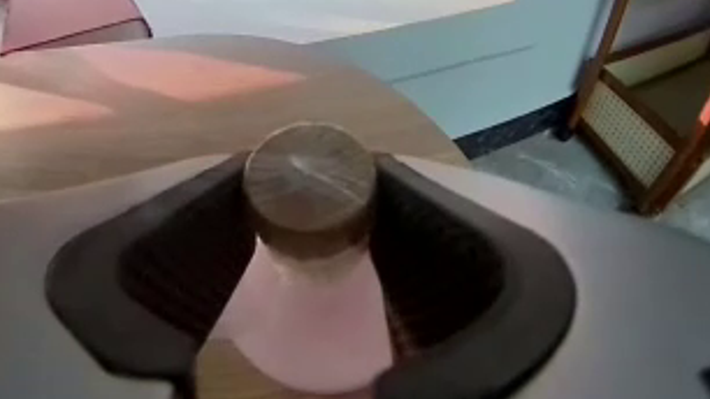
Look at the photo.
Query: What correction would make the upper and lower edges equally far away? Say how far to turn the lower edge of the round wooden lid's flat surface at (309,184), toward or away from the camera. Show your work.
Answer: Normal (right, down, forward): (0.06, -0.27, -0.96)
Result: Turn it 18 deg away from the camera.
